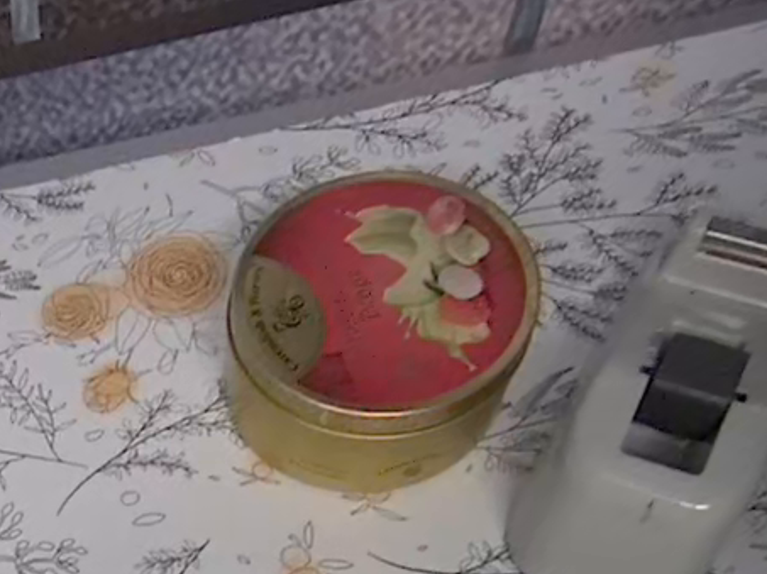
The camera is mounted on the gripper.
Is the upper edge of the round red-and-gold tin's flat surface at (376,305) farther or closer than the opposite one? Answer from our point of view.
Farther.
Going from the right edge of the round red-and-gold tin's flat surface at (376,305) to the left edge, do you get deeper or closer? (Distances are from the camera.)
Closer.
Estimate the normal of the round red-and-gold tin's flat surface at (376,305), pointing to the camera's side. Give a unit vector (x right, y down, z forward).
x=0.15, y=-0.67, z=-0.72
